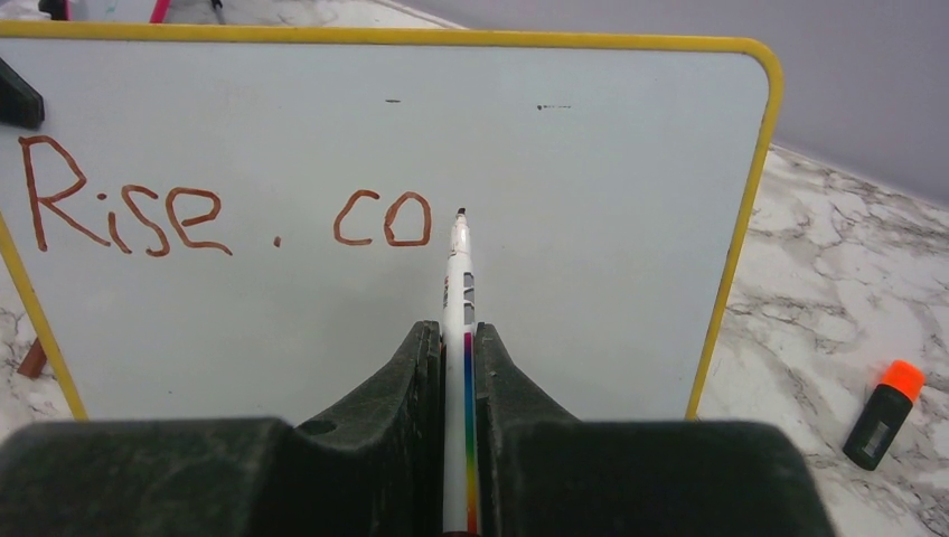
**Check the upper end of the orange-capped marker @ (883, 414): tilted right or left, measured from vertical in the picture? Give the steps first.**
Ends: upper (911, 364); lower (855, 464)
Result: right

